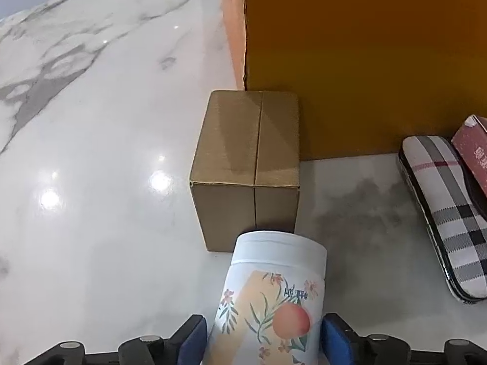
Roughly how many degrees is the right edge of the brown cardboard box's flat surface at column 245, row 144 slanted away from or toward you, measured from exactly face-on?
Toward by 3 deg
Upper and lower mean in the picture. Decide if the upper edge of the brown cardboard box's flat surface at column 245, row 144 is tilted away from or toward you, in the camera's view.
Away
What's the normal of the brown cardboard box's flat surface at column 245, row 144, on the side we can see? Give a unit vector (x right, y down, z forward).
(-0.05, -0.60, -0.80)
